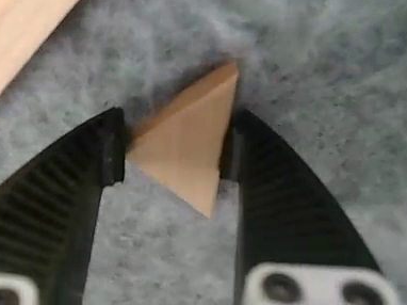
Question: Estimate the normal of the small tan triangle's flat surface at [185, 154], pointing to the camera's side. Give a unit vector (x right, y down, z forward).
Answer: x=0.02, y=0.68, z=-0.74

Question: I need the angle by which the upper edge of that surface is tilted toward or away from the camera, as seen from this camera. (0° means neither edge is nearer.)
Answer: toward by 43°

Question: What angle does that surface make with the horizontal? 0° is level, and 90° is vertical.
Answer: 3°

